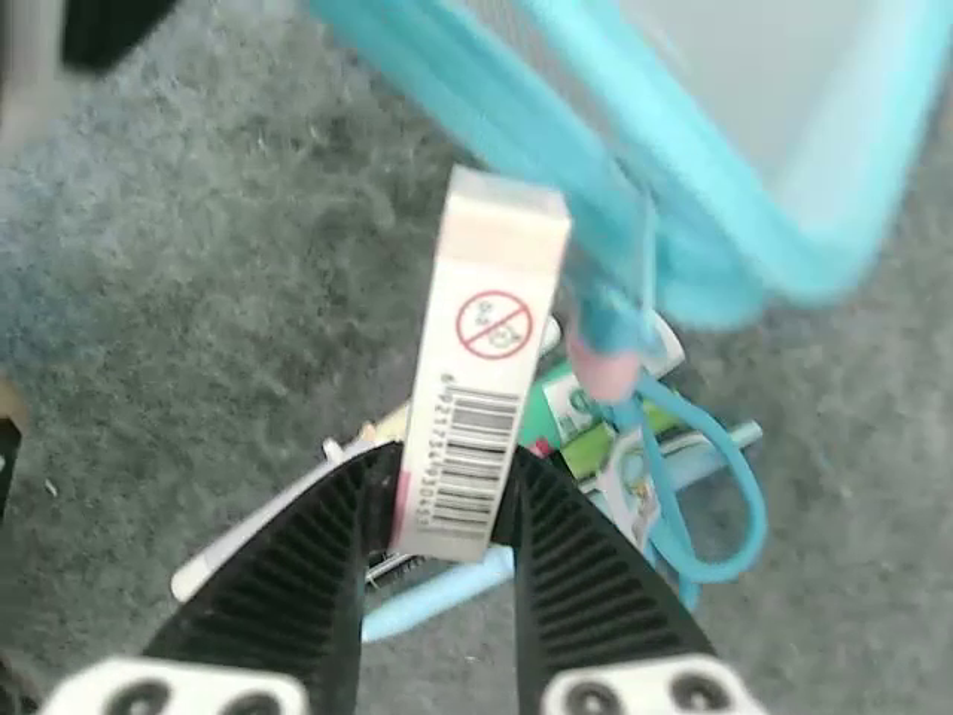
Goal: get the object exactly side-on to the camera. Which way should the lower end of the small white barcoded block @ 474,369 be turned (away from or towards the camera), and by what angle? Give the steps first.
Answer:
Ends: lower 429,561; upper 519,180
Axis, upper to lower (right, down, forward): (-0.20, 0.85, 0.48)
Result: Turn it towards the camera by 33°.
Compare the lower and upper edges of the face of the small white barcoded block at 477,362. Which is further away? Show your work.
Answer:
Normal (right, down, forward): (0.02, 0.50, -0.87)
Result: Lower.
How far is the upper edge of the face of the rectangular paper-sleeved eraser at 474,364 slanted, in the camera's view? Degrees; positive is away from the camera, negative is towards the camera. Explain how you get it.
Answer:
Normal (right, down, forward): (0.01, 0.50, -0.87)
Result: -30
